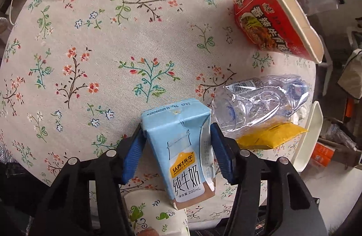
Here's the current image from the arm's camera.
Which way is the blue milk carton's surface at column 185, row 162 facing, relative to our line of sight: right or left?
right
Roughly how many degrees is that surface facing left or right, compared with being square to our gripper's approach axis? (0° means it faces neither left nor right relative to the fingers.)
right by 17°
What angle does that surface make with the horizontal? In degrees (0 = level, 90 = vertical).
1°
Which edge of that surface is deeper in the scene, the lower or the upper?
the lower edge
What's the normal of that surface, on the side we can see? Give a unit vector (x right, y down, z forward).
x=0.32, y=0.26, z=-0.91
